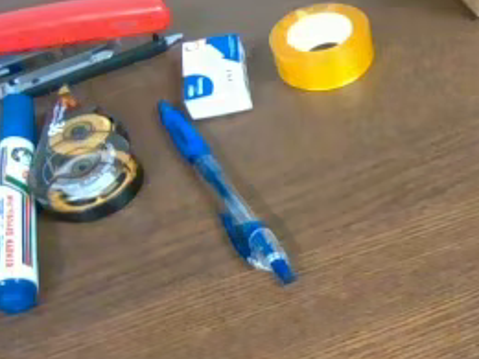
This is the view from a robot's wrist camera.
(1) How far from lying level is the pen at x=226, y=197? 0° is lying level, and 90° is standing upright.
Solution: 2 degrees
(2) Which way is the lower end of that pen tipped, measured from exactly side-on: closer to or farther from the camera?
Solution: closer
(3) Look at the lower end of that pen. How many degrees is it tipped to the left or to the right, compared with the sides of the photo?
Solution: 33 degrees right
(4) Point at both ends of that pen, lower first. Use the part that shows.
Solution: x=285, y=286 and x=163, y=101
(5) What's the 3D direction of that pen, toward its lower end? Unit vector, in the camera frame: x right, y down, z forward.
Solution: x=0.38, y=0.59, z=-0.72
